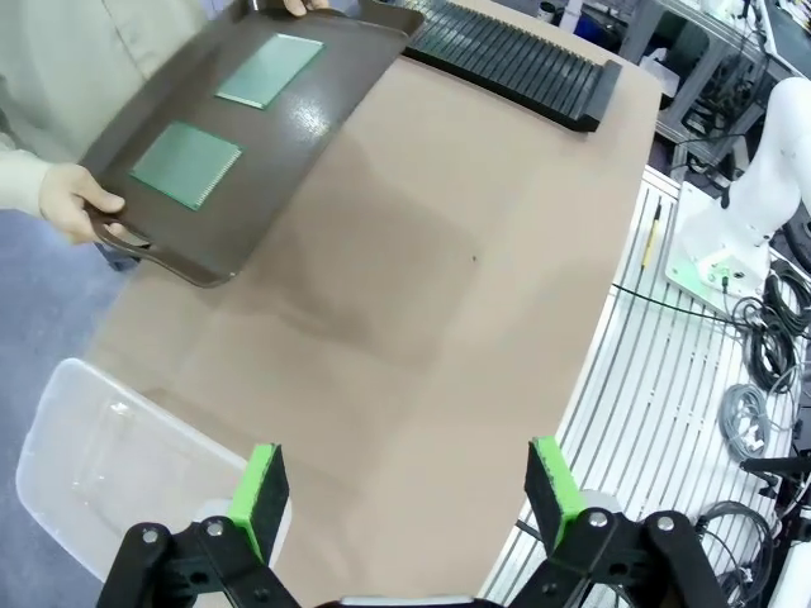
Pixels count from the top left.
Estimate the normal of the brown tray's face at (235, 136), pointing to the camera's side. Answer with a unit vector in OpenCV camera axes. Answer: [-0.02, -0.33, -0.94]
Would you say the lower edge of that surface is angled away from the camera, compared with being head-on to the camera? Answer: no
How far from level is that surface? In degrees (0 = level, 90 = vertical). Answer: 3 deg
